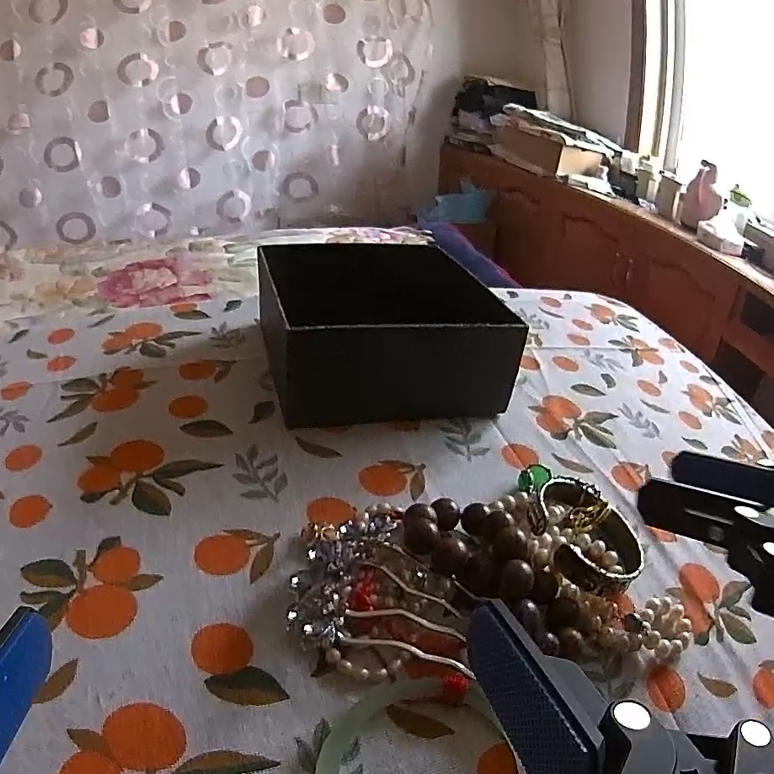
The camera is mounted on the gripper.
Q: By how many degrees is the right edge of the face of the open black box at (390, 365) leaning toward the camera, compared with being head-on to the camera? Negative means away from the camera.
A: -20
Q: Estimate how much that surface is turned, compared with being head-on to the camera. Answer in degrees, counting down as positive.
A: 33
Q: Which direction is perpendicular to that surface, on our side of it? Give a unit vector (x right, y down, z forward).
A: [0.28, 0.56, -0.78]
